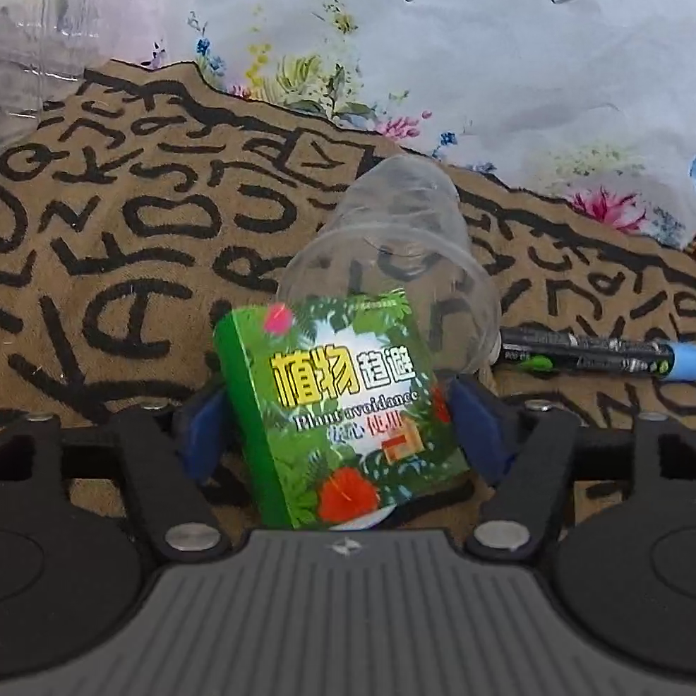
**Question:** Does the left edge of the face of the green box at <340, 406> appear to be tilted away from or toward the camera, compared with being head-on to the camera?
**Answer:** toward

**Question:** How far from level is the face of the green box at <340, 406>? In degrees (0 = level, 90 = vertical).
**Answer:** 28 degrees

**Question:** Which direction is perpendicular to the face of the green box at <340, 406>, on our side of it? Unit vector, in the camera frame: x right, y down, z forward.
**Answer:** x=0.18, y=-0.10, z=-0.98

